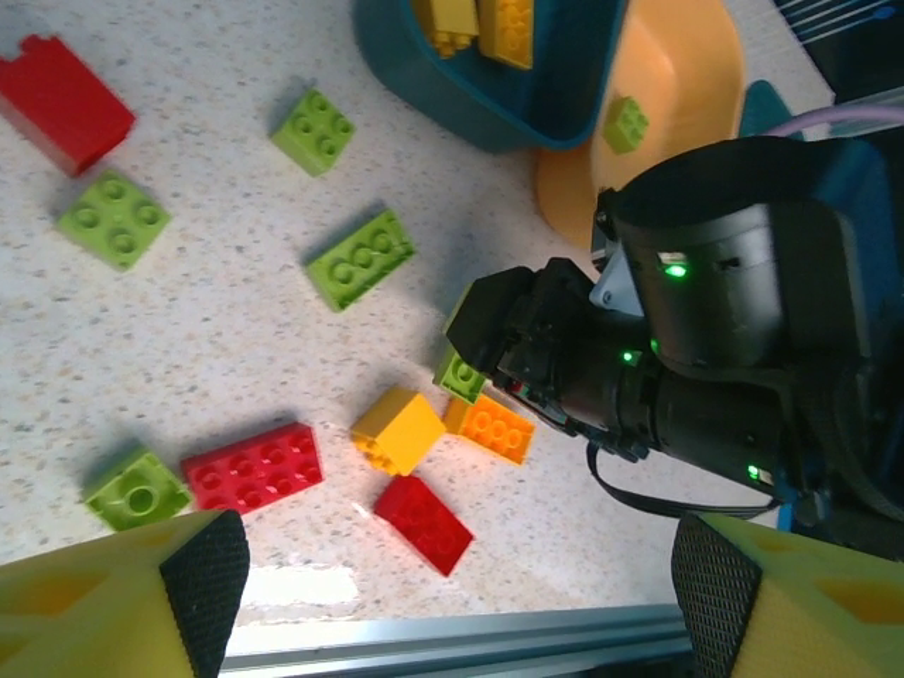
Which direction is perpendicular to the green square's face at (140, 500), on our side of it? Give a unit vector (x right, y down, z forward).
[0.57, -0.02, -0.82]
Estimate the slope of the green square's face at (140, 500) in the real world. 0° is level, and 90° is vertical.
4 degrees
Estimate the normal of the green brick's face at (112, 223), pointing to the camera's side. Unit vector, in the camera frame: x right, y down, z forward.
[0.62, 0.03, -0.79]
